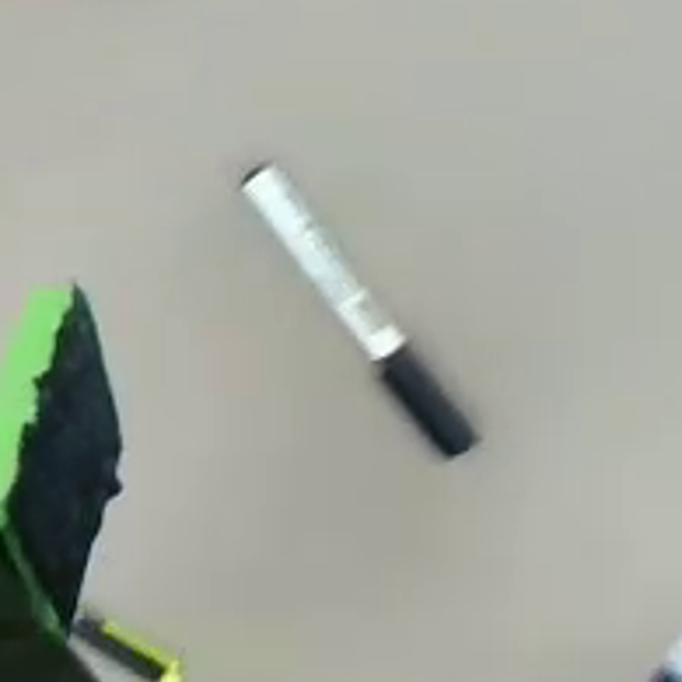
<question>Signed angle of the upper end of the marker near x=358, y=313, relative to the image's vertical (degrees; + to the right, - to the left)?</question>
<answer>-37</answer>
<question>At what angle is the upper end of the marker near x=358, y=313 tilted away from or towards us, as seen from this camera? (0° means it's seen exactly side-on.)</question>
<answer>towards by 4 deg</answer>
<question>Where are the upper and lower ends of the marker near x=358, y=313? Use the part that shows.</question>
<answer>x=254, y=171 and x=464, y=452</answer>
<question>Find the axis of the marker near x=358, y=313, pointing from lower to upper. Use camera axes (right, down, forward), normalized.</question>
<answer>(-0.59, -0.80, -0.08)</answer>
